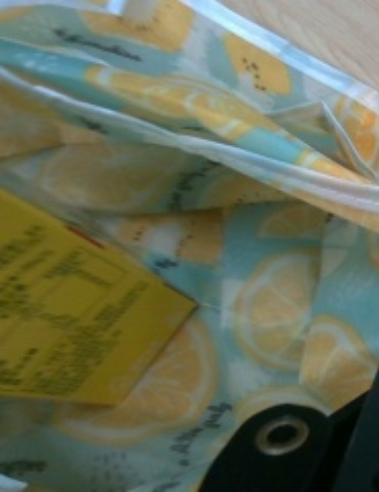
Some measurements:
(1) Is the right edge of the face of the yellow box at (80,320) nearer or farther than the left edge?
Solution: farther
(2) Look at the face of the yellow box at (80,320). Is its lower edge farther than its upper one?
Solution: yes
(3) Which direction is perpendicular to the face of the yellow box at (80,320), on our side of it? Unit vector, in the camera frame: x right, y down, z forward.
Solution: (0.68, 0.42, -0.60)
